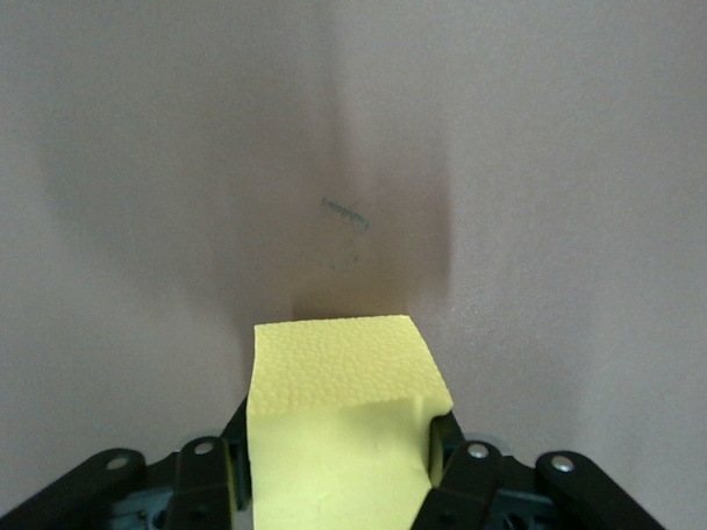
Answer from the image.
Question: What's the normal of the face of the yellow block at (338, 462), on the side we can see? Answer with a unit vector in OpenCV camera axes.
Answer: (0.16, 0.20, -0.97)

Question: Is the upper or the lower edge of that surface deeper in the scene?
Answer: The lower edge

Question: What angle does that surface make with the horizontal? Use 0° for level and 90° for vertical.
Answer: 12 degrees

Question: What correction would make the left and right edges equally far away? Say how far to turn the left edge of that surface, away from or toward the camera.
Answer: Turn it 9 degrees away from the camera

